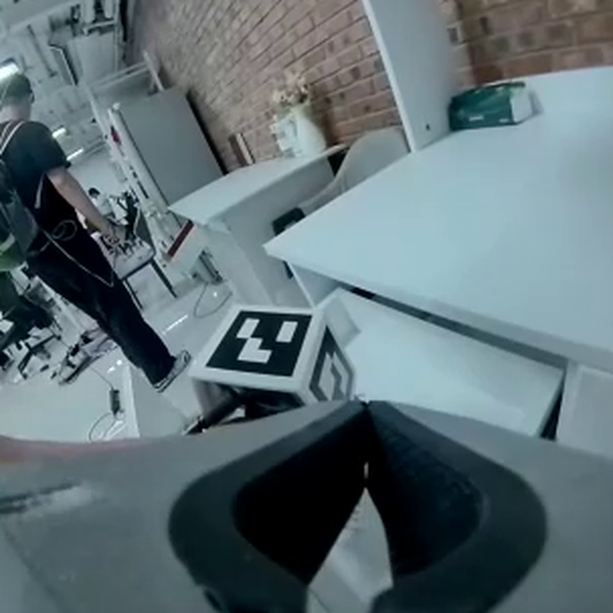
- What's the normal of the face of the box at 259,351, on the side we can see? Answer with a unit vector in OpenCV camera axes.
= x=-0.13, y=-0.73, z=-0.67
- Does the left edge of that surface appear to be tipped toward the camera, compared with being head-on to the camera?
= No.
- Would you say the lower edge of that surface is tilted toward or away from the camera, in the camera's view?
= Toward.
